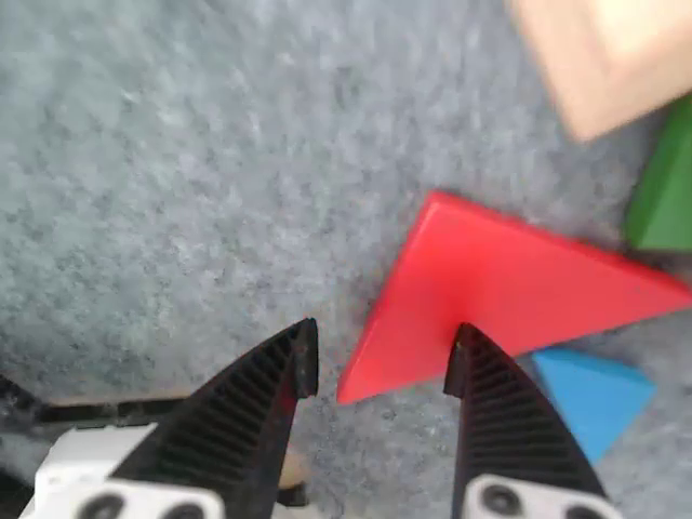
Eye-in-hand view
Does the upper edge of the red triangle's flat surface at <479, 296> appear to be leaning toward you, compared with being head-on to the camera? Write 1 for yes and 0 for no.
1

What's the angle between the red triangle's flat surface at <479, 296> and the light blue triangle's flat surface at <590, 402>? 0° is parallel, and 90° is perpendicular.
3 degrees

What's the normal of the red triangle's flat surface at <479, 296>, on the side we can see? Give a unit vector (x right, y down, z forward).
[-0.04, 0.53, -0.85]

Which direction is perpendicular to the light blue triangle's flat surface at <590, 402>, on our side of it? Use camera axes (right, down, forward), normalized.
[-0.08, 0.53, -0.85]

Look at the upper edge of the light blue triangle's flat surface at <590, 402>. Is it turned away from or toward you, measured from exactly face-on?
toward

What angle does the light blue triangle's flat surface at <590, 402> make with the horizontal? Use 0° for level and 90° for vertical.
2 degrees

